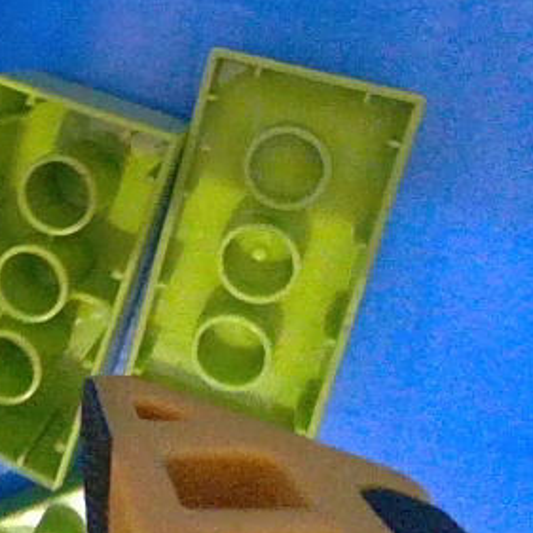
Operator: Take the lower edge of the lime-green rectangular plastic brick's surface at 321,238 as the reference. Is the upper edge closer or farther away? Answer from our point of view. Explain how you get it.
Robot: Normal (right, down, forward): [-0.01, 0.25, -0.97]
Result: closer
